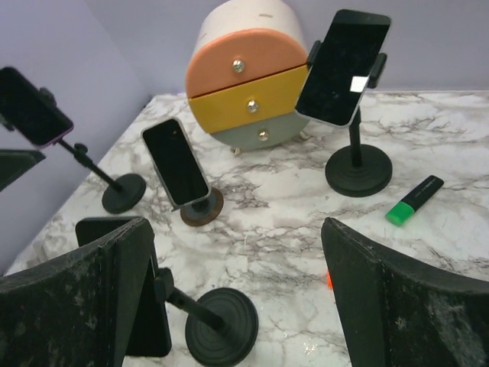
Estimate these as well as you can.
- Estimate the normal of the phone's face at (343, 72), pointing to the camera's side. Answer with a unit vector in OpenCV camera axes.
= x=-0.33, y=-0.14, z=-0.93
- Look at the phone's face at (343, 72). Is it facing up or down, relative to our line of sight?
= Up.
